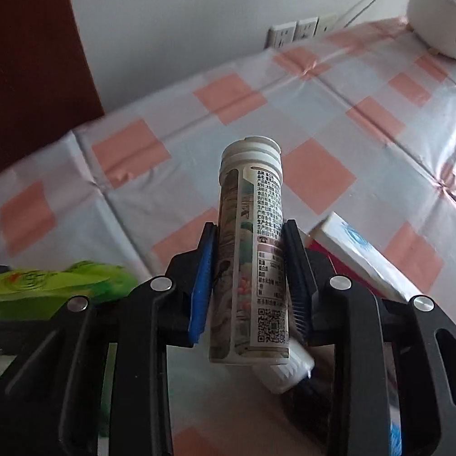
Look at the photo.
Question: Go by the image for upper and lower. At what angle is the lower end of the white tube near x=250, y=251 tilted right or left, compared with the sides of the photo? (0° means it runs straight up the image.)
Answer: Left by 2 deg.

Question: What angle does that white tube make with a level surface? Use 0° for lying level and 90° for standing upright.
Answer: 14 deg.

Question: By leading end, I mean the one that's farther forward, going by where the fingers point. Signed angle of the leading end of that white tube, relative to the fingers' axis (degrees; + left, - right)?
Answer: -2

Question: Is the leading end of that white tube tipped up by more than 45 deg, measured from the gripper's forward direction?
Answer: No.

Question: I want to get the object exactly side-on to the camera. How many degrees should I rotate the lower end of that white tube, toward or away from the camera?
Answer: Turn it away from the camera by 37 deg.

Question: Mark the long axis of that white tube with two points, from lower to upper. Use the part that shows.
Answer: x=247, y=365 and x=253, y=136

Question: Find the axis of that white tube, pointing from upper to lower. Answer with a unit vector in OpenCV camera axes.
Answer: (-0.08, 0.81, -0.58)

